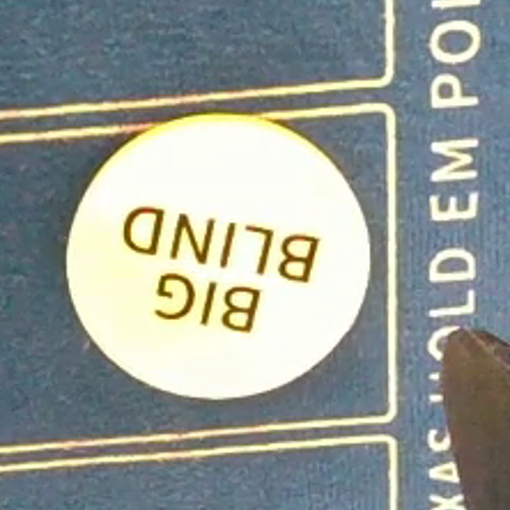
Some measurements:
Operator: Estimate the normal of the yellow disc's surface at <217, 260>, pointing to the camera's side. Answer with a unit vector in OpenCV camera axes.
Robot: (0.08, 0.37, -0.93)
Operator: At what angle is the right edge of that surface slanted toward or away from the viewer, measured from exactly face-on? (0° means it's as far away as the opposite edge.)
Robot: Away by 3 deg.
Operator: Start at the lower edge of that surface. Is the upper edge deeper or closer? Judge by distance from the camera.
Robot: Closer.
